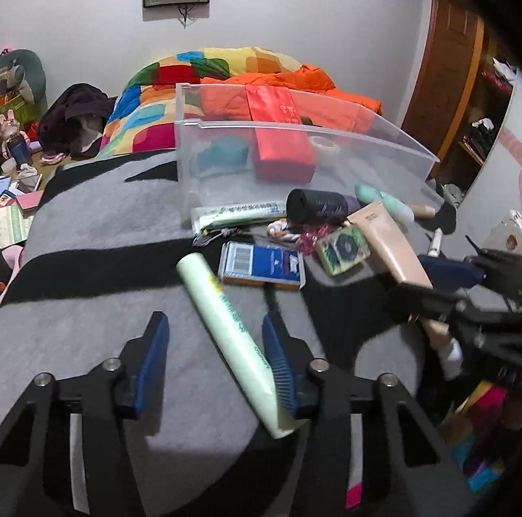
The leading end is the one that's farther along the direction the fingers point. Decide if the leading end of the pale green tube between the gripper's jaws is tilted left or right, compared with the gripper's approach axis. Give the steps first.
Ends: upper (189, 254); lower (286, 435)
Axis, lower to upper (right, down, forward): x=-0.51, y=-0.72, z=0.46
Fingers: x=-0.18, y=-0.27, z=0.94
Result: left
